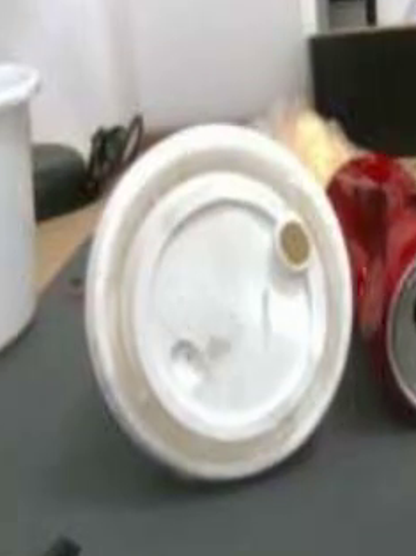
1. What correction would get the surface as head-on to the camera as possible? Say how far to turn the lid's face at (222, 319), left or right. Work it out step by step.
Normal (right, down, forward): [0.13, -0.04, -0.99]
Result: turn it left by 8°
